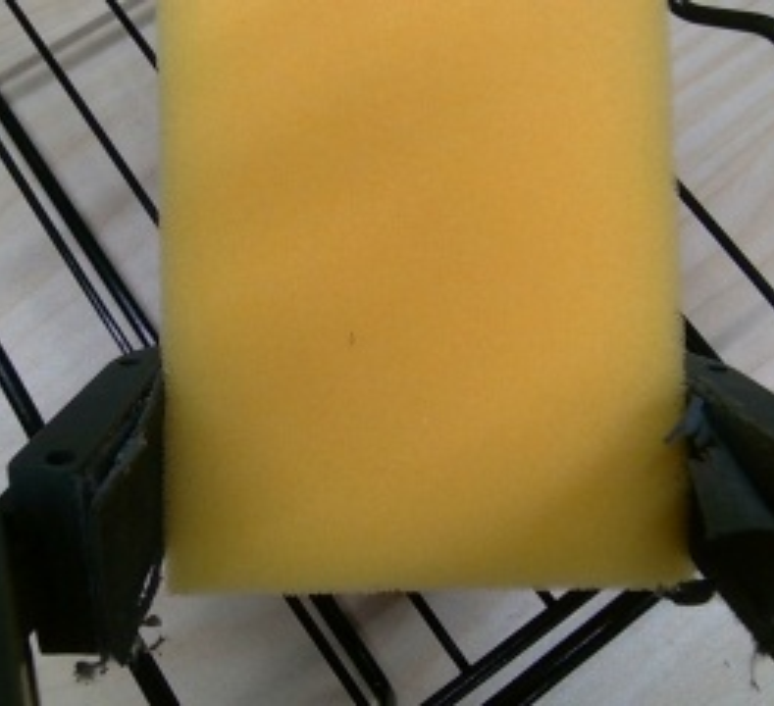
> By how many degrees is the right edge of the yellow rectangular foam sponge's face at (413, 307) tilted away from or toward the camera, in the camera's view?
4 degrees away
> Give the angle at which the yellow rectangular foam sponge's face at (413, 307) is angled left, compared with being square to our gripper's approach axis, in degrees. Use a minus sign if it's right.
1
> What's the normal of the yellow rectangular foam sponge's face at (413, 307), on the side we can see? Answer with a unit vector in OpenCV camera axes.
x=0.02, y=-0.01, z=-1.00
